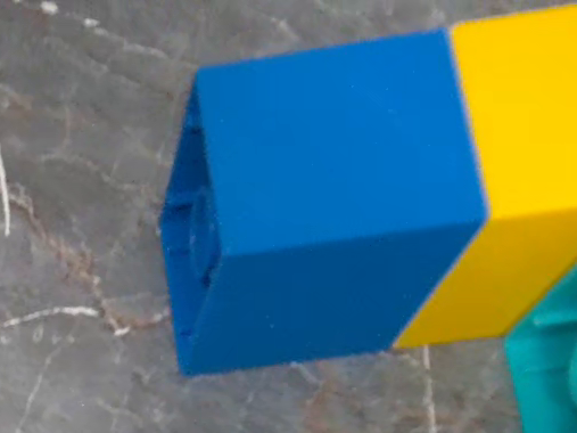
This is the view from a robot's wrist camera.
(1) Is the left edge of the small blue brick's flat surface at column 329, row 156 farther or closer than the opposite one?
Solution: closer
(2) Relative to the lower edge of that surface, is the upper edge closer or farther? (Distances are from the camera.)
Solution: farther
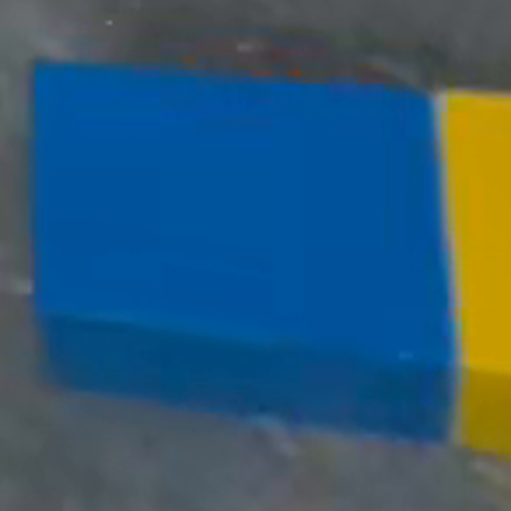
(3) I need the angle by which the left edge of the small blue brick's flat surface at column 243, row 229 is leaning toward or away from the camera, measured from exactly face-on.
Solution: 1 degree toward
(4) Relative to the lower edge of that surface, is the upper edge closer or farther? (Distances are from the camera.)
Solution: farther
